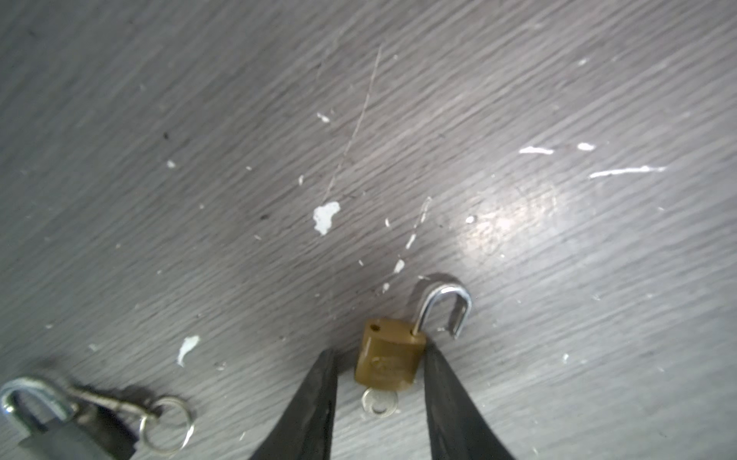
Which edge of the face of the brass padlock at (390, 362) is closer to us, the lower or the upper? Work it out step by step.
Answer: Normal (right, down, forward): x=0.02, y=0.30, z=-0.95
Result: The upper edge
